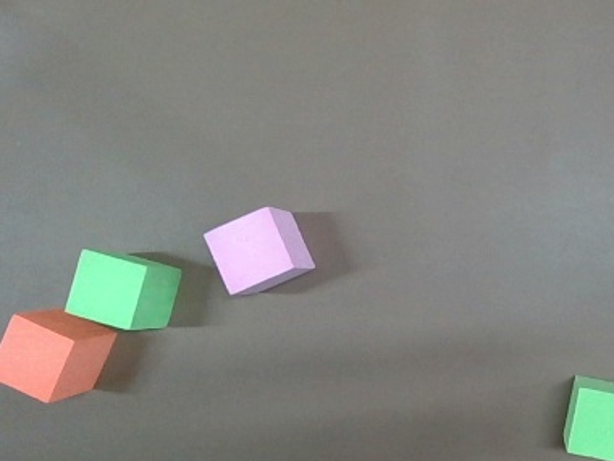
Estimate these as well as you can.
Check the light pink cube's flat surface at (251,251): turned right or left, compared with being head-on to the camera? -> Left
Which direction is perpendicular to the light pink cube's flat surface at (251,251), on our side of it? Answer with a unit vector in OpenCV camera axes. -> x=-0.36, y=-0.06, z=-0.93
